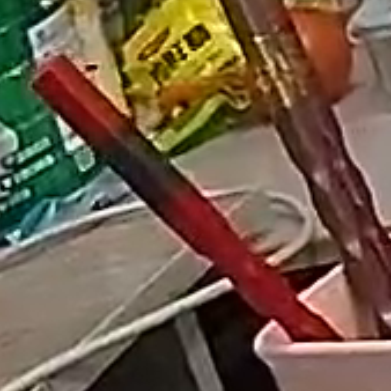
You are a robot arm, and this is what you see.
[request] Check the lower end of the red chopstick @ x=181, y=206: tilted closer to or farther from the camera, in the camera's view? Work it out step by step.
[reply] Ends: lower x=325, y=350; upper x=41, y=62
Axis, upper to lower (right, down, forward): x=0.69, y=0.68, z=0.25
Result: farther
